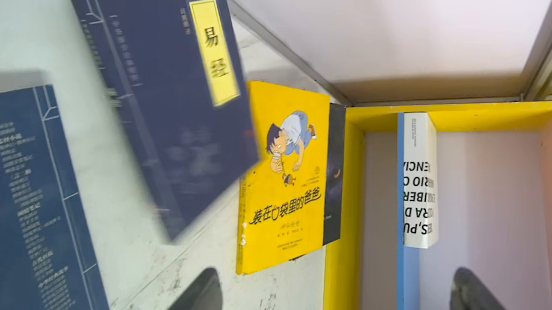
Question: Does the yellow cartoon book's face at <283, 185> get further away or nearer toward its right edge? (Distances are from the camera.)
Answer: Further away.

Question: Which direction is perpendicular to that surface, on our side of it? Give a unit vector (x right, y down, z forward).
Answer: [0.67, 0.04, -0.74]

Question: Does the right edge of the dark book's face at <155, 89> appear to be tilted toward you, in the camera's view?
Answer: No.

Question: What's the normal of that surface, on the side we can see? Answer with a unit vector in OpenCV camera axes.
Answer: [0.84, 0.02, -0.54]

